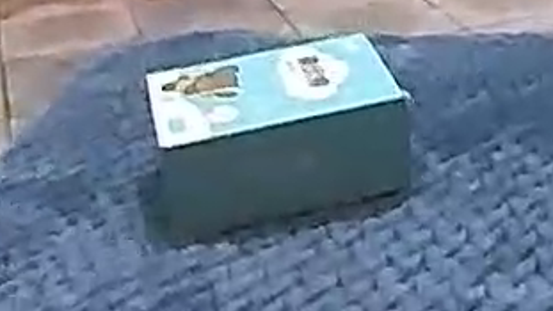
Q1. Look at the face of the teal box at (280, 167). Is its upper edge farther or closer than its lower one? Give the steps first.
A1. Normal (right, down, forward): x=0.19, y=0.38, z=-0.90
Result: closer

